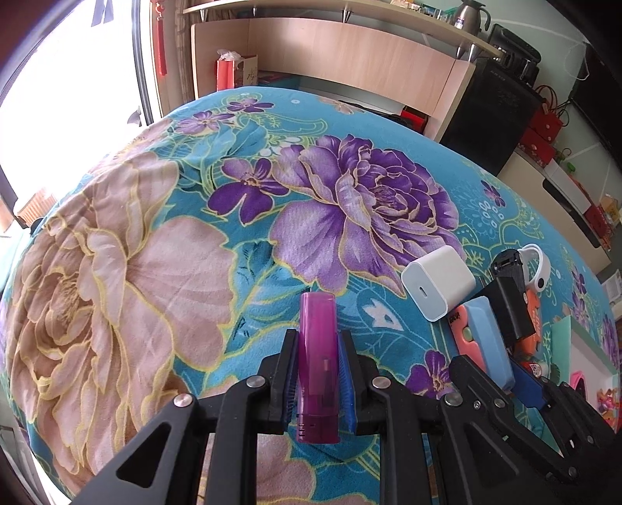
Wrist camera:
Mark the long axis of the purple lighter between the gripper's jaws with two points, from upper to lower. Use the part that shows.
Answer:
<318, 291> and <317, 443>
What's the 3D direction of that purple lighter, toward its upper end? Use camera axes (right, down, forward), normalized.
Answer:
x=0.02, y=-0.82, z=0.58
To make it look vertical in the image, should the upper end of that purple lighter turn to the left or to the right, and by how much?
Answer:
0°
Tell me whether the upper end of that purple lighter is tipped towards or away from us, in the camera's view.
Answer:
away from us
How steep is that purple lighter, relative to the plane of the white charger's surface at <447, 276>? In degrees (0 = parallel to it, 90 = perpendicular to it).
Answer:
0°
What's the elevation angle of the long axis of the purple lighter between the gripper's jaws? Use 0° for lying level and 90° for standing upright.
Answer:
1°
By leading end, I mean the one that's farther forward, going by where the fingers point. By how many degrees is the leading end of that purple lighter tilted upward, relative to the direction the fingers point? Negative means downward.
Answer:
45
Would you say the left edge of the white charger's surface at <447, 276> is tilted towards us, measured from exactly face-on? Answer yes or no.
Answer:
yes
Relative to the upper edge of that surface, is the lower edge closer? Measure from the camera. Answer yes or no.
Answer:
yes
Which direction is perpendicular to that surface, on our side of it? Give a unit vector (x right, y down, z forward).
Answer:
x=0.12, y=-0.57, z=-0.81
